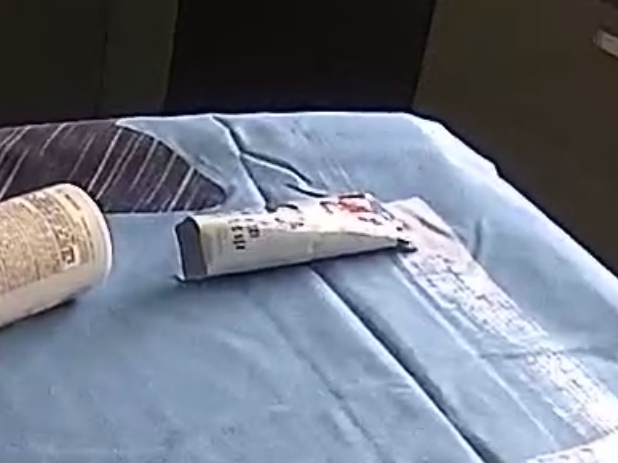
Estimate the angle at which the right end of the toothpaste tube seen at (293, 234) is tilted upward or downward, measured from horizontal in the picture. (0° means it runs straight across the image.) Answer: upward by 9°
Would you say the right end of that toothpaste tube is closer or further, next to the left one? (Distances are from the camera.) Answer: further
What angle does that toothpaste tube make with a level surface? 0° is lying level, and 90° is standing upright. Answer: 3°
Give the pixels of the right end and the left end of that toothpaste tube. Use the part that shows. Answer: (411, 217) and (176, 254)
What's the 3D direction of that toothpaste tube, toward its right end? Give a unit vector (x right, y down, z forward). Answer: [0.76, -0.12, 0.63]
